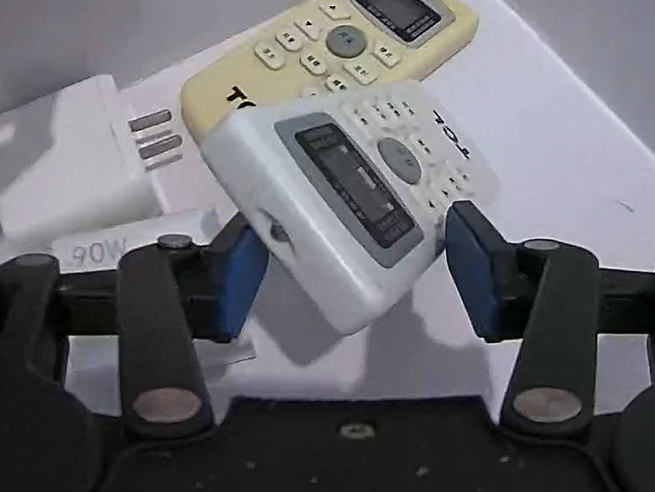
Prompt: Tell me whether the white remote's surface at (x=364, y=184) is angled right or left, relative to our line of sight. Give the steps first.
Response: Normal (right, down, forward): [0.54, -0.51, -0.67]
Result: right

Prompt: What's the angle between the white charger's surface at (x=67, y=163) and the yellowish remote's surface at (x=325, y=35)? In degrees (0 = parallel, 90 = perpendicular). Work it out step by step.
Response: Normal (right, down, forward): [0.01, -0.33, -0.94]
Other normal: [0.03, -0.34, -0.94]
Result: 2°

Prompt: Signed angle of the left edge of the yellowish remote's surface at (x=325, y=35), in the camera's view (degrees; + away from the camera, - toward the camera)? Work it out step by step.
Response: Normal (right, down, forward): [0.03, -0.34, -0.94]
Result: -3

